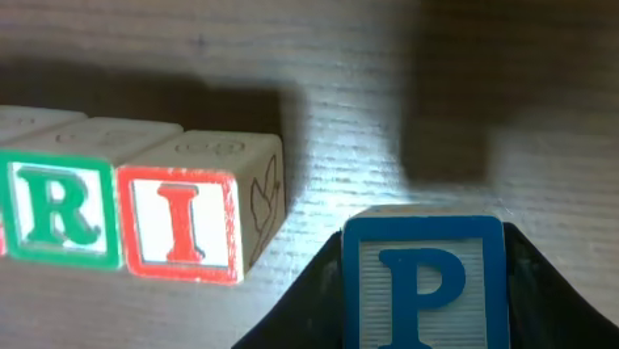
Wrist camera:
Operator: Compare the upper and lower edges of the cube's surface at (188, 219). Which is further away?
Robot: lower
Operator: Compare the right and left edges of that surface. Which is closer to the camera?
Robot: right
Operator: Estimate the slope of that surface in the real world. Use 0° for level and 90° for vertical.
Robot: 1°
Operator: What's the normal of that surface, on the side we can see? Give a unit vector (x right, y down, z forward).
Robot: (-0.26, 0.36, -0.90)
